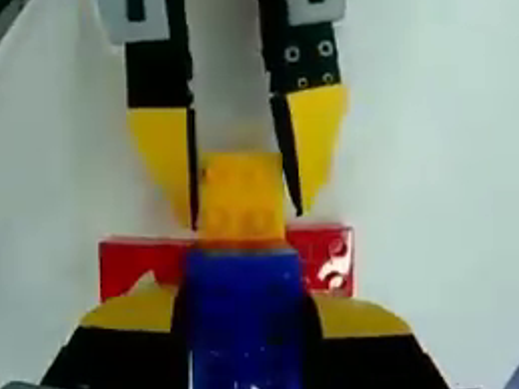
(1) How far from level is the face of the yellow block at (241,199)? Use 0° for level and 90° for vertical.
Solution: 4°.
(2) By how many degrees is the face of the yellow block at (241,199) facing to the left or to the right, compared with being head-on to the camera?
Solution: Right by 4°.
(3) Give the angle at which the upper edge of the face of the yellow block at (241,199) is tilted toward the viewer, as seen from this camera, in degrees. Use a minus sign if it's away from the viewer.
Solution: 3
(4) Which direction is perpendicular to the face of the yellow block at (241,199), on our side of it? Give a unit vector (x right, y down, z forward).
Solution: x=0.12, y=0.04, z=-0.99
